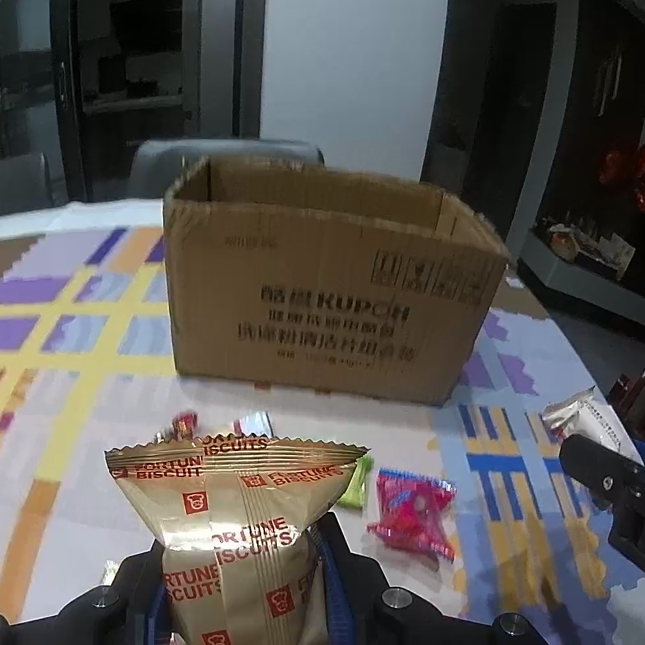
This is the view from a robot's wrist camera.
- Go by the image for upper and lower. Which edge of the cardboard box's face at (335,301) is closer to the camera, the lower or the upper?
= Upper
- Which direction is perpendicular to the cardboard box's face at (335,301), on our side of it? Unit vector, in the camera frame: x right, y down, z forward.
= x=0.00, y=0.59, z=-0.81
